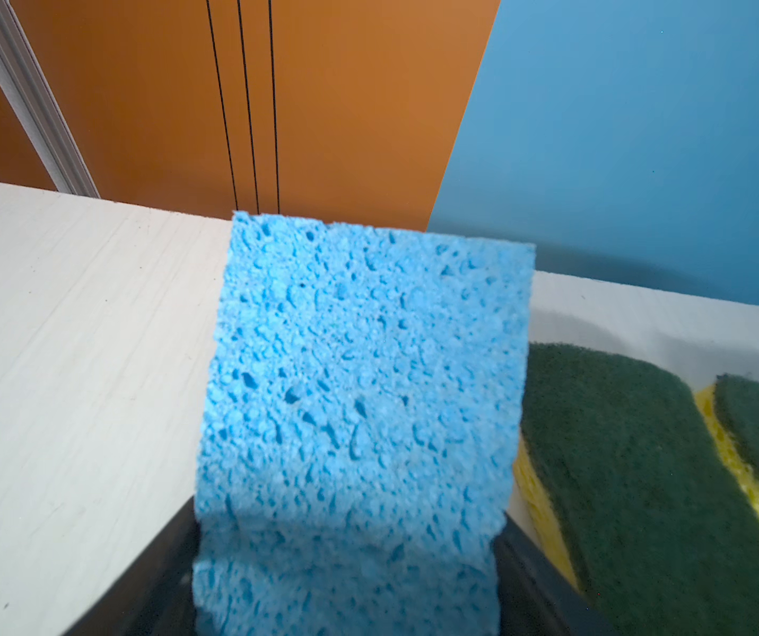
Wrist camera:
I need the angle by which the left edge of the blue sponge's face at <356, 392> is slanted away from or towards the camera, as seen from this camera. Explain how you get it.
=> Normal (right, down, forward): x=0.09, y=-0.12, z=-0.99
Result: Towards by 2°
